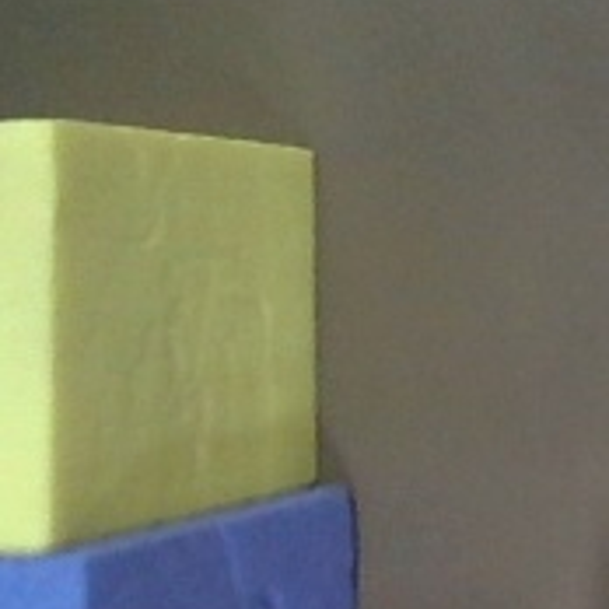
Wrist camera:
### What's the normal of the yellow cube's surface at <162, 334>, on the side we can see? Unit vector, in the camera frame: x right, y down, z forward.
x=0.84, y=-0.05, z=-0.55

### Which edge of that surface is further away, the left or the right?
the right edge

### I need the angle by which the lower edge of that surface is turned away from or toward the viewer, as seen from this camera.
4° toward the viewer

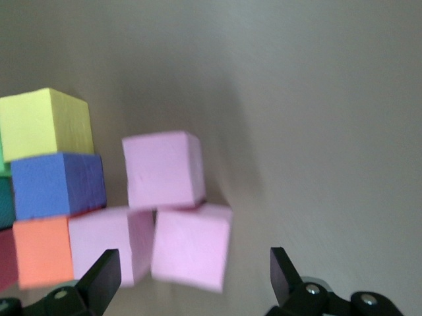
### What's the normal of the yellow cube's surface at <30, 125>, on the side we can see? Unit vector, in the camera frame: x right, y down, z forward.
x=-0.10, y=-0.03, z=-0.99

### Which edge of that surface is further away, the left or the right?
the left edge

